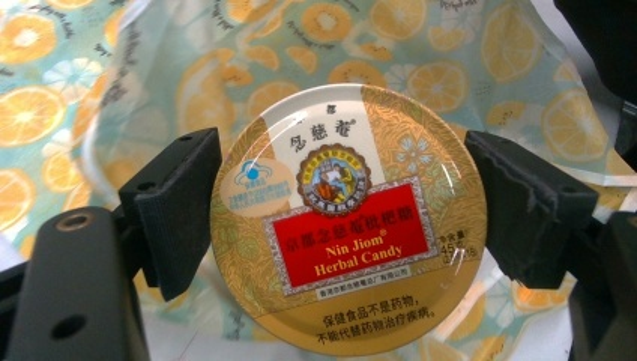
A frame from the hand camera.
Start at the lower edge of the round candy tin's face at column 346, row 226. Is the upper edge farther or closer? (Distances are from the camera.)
closer

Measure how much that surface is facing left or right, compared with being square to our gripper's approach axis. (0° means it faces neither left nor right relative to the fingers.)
3° left

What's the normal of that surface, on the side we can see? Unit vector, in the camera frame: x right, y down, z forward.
[-0.05, 0.08, -1.00]

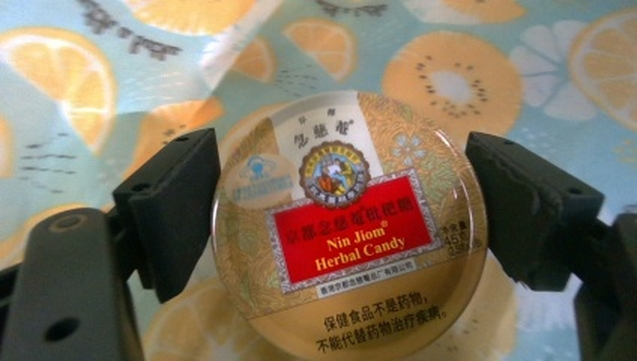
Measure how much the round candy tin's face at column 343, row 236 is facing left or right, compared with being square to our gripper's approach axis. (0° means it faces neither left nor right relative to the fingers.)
4° left

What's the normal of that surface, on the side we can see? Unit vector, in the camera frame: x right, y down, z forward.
[-0.07, -0.14, -0.99]

